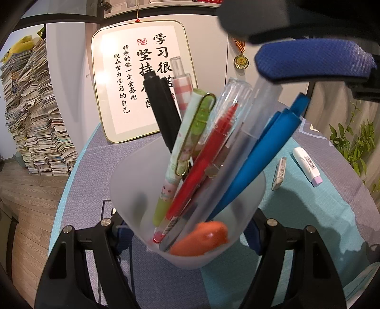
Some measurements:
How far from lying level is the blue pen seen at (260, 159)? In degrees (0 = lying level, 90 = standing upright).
60 deg

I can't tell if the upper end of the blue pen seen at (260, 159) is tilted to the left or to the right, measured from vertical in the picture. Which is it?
right

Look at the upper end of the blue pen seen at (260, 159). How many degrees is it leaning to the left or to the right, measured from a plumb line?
right by 19 deg

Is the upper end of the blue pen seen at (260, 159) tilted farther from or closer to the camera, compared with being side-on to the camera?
closer

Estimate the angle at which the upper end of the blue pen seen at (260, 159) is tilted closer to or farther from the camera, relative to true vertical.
farther by 25 deg

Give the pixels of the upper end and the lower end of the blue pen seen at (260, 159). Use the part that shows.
(304, 94) and (206, 217)

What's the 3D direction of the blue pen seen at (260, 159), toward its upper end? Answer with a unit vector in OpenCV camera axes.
[0.48, -0.76, -0.44]

